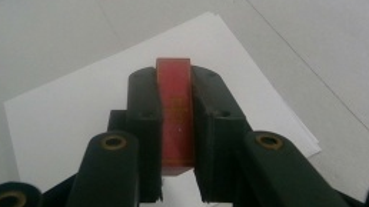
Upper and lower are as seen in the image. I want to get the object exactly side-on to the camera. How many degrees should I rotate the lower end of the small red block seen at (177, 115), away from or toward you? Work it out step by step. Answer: Ends: lower (180, 175); upper (174, 57)
Axis, upper to lower (right, down, forward): (0.06, 0.91, -0.41)
Result: turn it 23 degrees away from me
